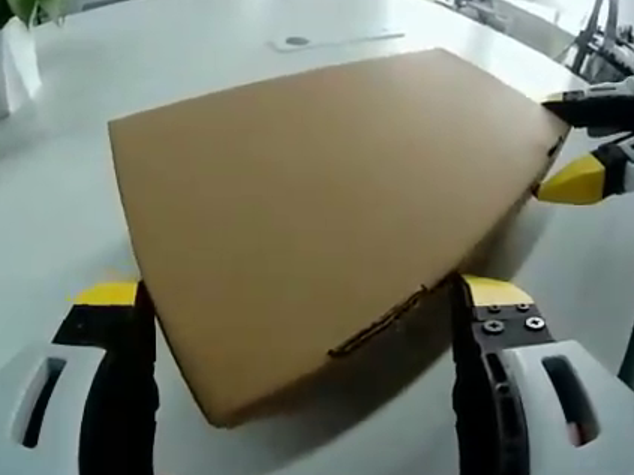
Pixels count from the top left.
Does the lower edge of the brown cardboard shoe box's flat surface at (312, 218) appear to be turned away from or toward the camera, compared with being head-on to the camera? toward
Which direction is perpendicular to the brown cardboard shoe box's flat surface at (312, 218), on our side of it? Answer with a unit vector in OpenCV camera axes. x=0.11, y=-0.56, z=-0.82
